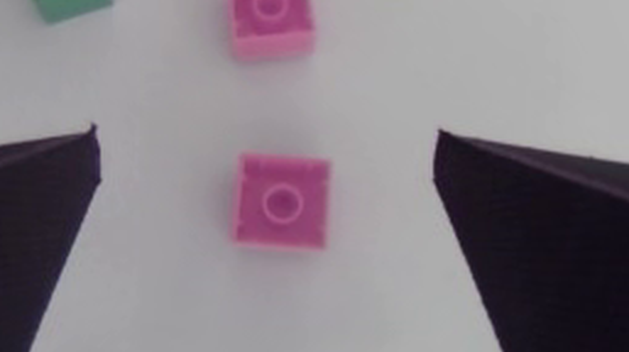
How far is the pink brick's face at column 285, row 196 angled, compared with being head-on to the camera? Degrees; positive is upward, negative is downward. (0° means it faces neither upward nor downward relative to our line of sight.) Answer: 11
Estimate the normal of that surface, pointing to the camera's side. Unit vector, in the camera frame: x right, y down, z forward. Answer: x=0.01, y=-0.22, z=-0.97
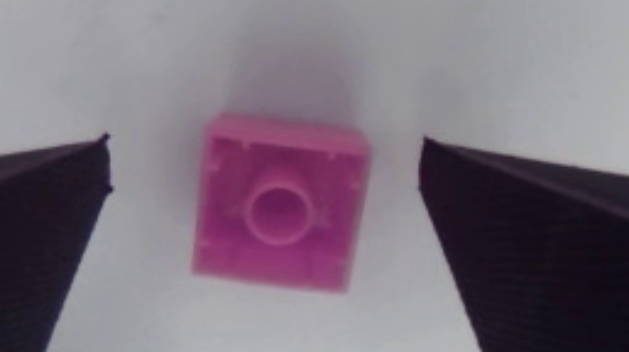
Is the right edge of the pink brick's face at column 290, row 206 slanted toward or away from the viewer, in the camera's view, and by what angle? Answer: Away by 3 degrees.
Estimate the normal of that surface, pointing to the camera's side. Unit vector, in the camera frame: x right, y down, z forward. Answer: x=0.08, y=0.34, z=-0.94
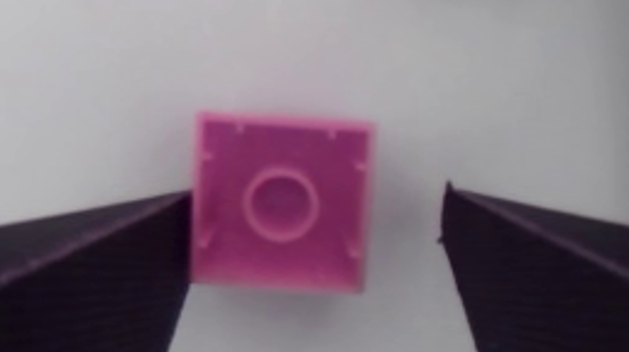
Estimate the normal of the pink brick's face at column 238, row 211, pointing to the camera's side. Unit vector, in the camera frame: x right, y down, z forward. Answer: x=0.03, y=0.11, z=-0.99
